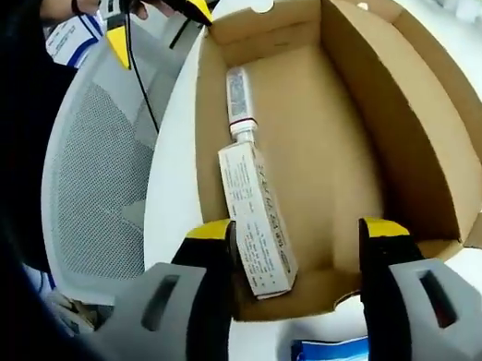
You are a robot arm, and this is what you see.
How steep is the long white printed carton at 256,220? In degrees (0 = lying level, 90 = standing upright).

0 degrees

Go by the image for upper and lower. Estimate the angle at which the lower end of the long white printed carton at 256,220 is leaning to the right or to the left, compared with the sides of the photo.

right by 16 degrees

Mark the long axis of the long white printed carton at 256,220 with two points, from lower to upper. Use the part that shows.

281,294 and 237,143

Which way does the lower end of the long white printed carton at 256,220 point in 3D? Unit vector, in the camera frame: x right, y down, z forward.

x=0.21, y=0.93, z=-0.29

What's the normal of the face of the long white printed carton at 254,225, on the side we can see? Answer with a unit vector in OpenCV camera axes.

x=-0.28, y=-0.24, z=-0.93

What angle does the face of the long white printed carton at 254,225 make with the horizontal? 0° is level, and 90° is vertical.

5 degrees

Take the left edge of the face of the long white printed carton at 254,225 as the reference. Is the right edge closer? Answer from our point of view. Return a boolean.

true

